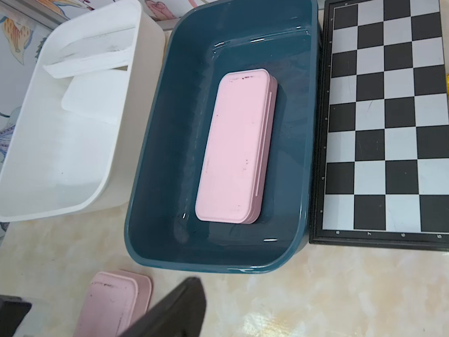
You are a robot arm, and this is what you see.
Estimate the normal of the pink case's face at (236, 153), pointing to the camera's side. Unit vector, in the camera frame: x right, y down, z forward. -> [-0.61, -0.21, -0.77]
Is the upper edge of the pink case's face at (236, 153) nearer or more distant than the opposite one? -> More distant.
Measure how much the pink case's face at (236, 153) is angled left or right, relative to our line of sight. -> 37° left.
